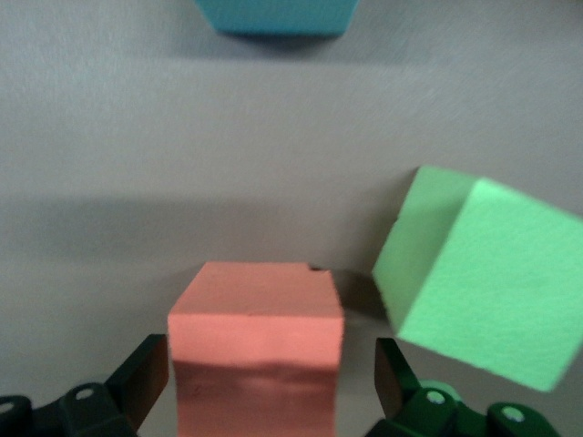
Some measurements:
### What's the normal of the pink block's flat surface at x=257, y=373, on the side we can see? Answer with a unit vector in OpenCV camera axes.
x=0.00, y=0.18, z=-0.98

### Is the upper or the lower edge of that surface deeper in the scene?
Lower.

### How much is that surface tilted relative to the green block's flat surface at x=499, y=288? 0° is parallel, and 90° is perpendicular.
4°.

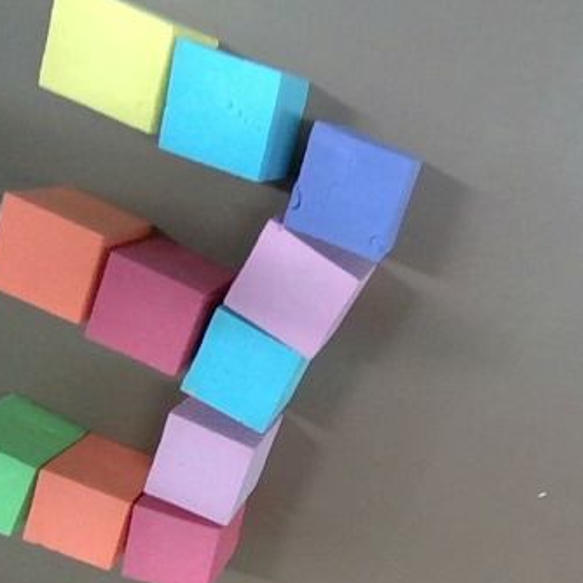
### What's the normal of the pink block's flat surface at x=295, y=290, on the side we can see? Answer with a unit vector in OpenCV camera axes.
x=-0.28, y=0.21, z=-0.94

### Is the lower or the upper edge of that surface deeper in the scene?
Lower.

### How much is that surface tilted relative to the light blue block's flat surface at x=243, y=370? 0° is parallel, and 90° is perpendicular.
1°.

